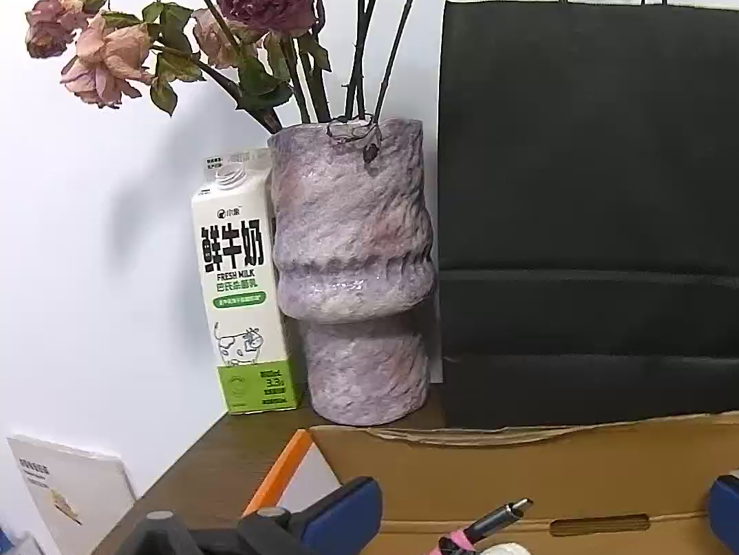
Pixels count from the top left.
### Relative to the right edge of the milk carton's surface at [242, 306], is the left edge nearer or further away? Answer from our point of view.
Further away.

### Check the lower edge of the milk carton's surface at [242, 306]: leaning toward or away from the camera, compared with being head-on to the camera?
Away.

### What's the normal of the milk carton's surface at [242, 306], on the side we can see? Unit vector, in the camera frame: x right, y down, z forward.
(-0.08, 0.19, -0.98)

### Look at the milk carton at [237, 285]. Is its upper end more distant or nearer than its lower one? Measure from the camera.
Nearer.

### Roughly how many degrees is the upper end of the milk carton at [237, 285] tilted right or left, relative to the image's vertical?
Left by 9°.

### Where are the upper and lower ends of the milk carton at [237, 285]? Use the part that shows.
[224, 154] and [264, 414]

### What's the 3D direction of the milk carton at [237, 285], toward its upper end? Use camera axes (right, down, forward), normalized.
(-0.12, -0.98, -0.17)

